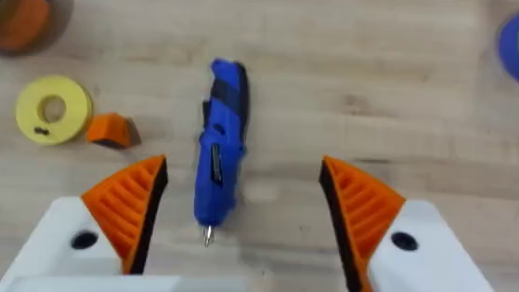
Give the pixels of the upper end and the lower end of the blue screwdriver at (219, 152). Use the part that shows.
(234, 61) and (205, 245)
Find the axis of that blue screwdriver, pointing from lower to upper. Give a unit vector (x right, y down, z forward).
x=0.13, y=-0.97, z=0.18
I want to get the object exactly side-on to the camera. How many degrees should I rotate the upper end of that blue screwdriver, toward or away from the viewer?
Turn it toward the viewer by 9 degrees
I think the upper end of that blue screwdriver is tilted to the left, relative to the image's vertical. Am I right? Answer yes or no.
No
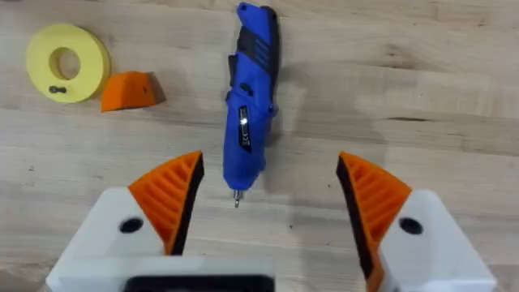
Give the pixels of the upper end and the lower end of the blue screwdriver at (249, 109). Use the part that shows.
(262, 5) and (238, 207)
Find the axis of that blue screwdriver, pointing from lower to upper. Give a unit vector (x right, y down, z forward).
x=0.12, y=-0.98, z=-0.13
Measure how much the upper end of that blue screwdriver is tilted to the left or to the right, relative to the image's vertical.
To the right by 7 degrees
